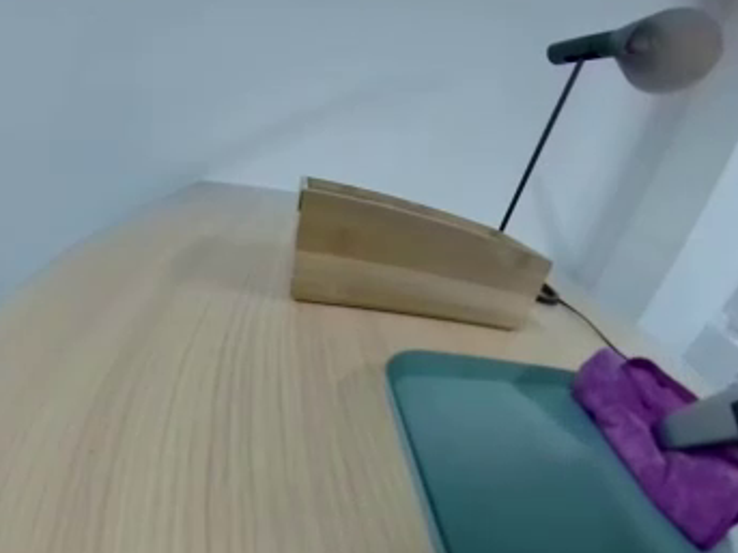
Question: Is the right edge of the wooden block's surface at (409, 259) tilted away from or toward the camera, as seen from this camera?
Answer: away from the camera

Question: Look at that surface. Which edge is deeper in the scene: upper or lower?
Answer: the lower edge

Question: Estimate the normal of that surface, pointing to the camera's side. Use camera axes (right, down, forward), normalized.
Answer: x=0.24, y=0.31, z=-0.92

